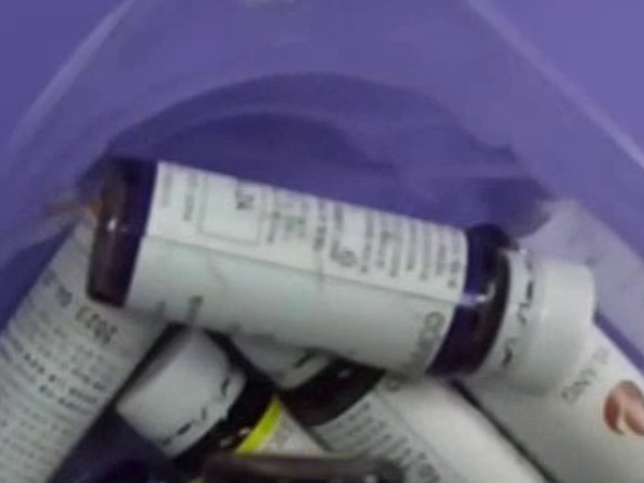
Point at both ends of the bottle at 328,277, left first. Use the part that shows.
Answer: 83,218 and 586,340
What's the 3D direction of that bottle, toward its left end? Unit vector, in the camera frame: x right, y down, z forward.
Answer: [-0.95, -0.25, -0.20]
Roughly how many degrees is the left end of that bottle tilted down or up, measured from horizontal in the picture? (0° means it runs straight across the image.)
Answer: 14° up.
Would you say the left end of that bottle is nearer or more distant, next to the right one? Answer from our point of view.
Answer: Nearer.
